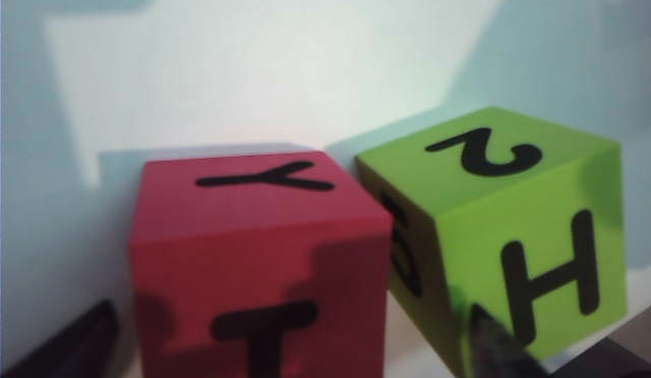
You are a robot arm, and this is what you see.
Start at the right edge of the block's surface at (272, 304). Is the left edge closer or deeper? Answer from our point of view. closer
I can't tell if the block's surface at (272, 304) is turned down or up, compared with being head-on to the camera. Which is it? down
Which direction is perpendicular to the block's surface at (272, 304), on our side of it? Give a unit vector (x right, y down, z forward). x=0.28, y=0.32, z=-0.91
